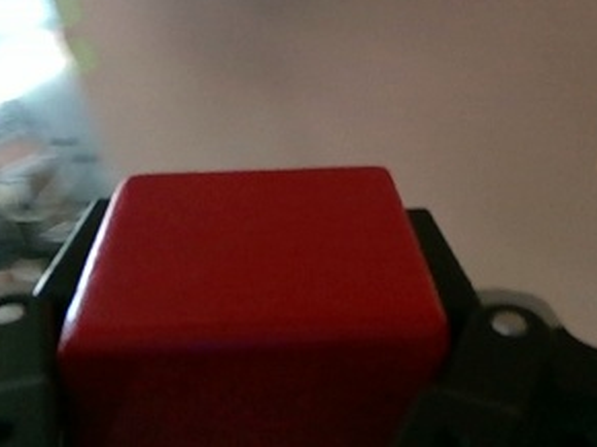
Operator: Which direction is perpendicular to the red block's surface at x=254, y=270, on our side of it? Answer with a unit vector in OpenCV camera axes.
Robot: x=-0.02, y=-0.82, z=-0.57
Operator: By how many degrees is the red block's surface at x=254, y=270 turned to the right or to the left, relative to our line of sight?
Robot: 4 degrees left.
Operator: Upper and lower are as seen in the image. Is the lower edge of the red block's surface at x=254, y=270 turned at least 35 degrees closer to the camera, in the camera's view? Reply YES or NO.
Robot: YES
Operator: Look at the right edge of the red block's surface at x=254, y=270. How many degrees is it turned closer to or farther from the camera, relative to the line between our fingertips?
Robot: 0 degrees.
